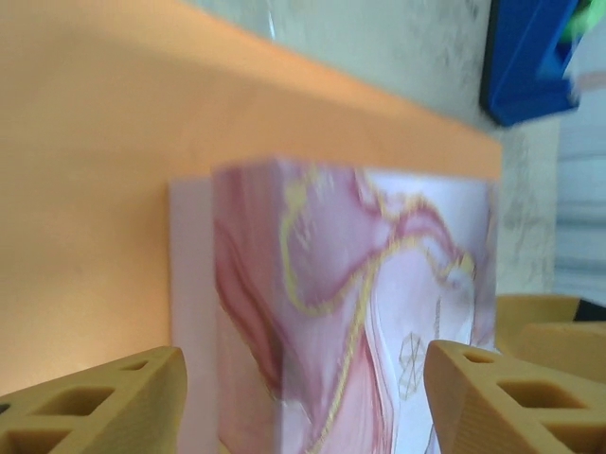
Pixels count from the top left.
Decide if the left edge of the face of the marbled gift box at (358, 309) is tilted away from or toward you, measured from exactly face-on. toward
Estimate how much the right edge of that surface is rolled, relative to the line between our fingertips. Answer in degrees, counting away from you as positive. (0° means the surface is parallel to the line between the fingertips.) 43
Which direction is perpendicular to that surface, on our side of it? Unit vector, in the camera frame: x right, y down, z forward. x=0.68, y=0.06, z=-0.73
